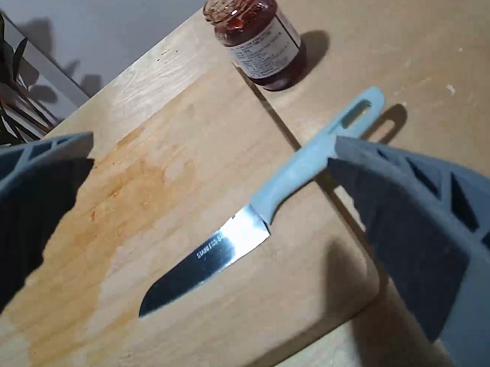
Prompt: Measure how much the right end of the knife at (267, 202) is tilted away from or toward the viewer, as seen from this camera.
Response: toward by 11°

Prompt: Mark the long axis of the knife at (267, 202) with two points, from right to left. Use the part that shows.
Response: (378, 89) and (140, 318)

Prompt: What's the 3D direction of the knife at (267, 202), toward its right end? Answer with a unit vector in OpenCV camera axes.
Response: x=0.72, y=-0.68, z=-0.17

